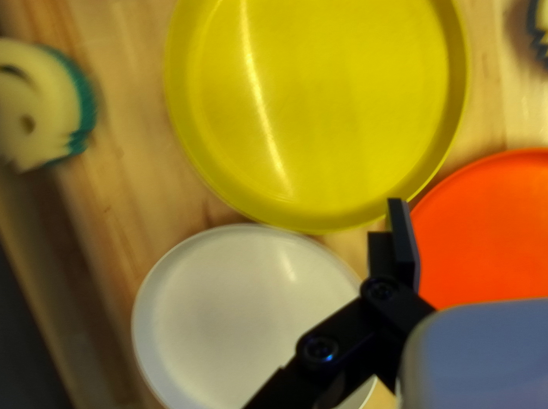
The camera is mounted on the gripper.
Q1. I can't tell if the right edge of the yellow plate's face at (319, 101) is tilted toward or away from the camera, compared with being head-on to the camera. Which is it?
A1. toward the camera

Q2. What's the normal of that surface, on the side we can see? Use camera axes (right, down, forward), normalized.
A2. [-0.26, 0.25, -0.93]

